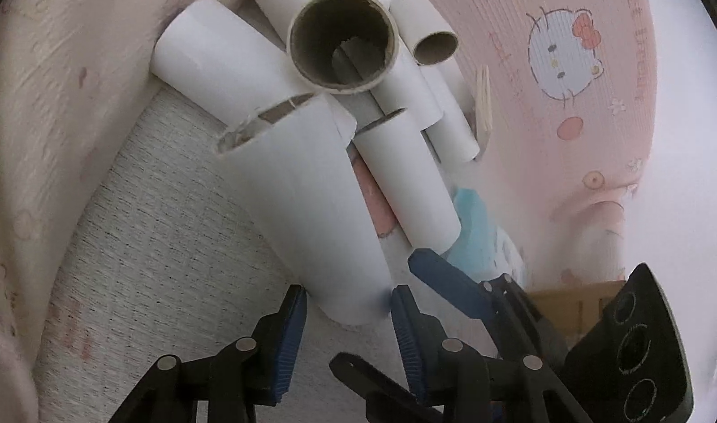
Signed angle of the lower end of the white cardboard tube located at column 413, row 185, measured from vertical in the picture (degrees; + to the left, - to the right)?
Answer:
-26
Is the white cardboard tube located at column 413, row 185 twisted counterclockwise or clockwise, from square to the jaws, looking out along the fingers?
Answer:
CCW
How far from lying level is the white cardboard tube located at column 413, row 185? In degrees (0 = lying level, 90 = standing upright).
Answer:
3°
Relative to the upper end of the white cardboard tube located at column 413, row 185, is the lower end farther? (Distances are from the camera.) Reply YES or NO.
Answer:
YES
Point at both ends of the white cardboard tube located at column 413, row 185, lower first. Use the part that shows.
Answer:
column 444, row 252 and column 379, row 119
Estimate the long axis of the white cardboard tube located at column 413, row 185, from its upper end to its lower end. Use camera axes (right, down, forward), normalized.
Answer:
x=0.48, y=0.81, z=0.33
